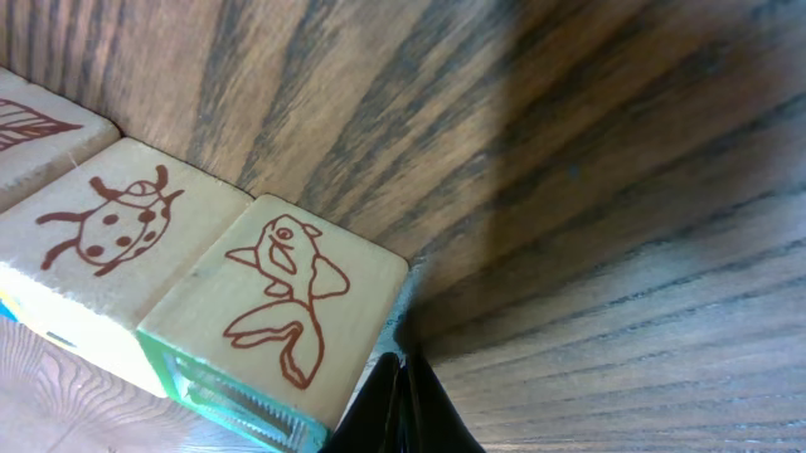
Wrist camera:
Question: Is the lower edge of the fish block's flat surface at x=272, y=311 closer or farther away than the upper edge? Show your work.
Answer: Normal (right, down, forward): [0.25, -0.53, -0.81]
Result: closer

